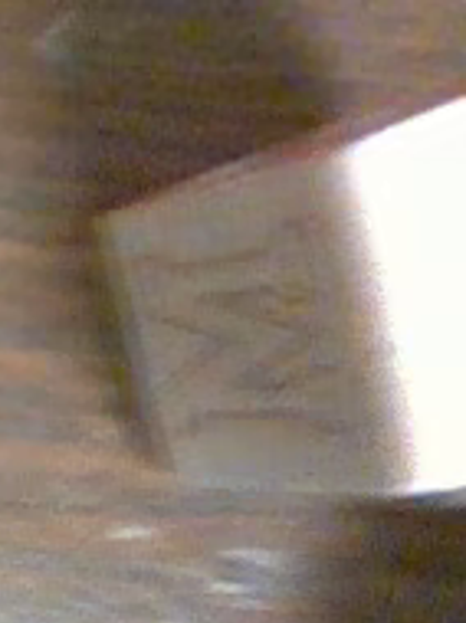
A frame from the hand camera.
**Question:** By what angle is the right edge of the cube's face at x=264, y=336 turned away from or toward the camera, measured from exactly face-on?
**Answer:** toward by 50°

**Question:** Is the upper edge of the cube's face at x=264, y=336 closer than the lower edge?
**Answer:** yes

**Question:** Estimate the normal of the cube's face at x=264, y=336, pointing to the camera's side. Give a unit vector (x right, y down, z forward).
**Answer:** (-0.75, 0.26, -0.61)

